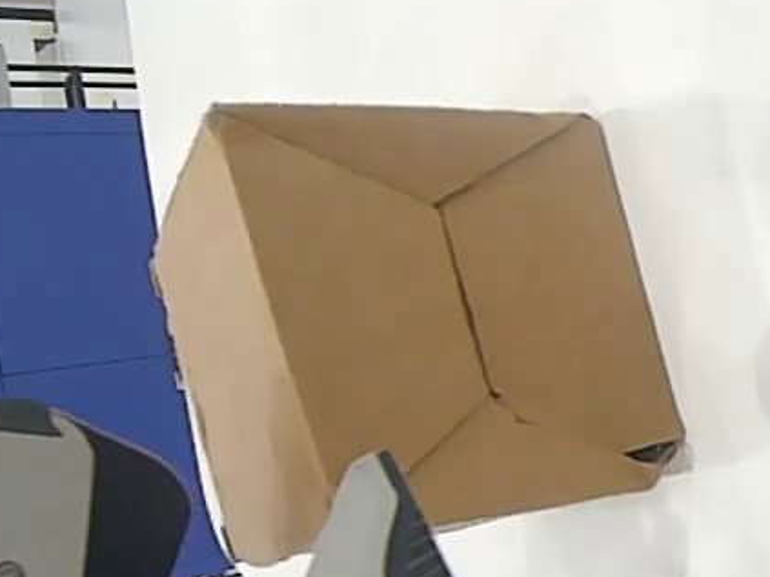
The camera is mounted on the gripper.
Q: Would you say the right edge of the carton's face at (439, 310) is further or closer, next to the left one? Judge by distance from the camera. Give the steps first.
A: Normal (right, down, forward): [0.24, -0.17, -0.96]
Result: Further
